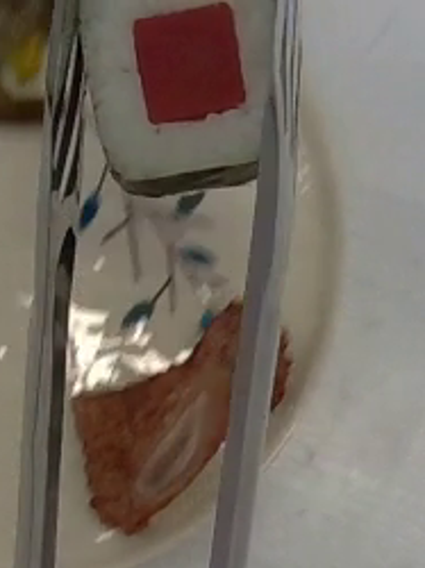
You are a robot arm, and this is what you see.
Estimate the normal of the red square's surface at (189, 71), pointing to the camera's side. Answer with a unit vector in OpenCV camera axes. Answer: (-0.01, -0.15, -0.99)
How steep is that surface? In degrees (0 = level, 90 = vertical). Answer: 4 degrees
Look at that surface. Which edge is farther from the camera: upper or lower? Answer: the upper edge
